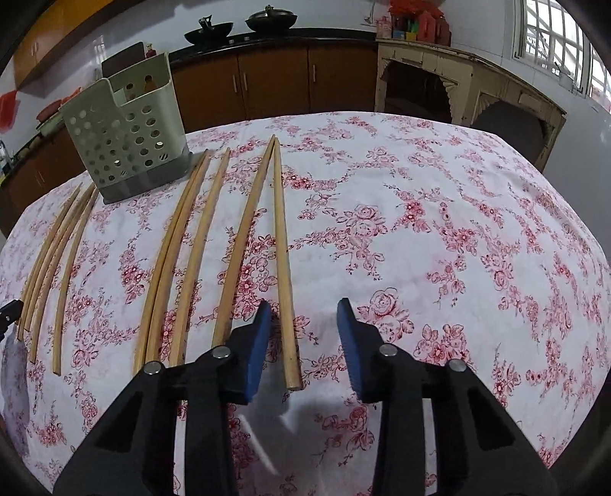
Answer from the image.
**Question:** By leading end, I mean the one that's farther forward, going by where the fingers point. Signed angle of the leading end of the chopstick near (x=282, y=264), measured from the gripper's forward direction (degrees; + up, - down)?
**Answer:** 35

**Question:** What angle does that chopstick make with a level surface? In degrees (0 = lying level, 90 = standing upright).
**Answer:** 1 degree

